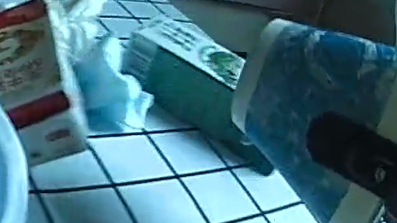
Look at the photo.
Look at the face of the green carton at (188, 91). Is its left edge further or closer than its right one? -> Further
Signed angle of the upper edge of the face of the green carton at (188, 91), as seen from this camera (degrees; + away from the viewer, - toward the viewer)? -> -19
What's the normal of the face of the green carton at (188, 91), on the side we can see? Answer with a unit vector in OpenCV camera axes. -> x=-0.30, y=0.34, z=-0.89
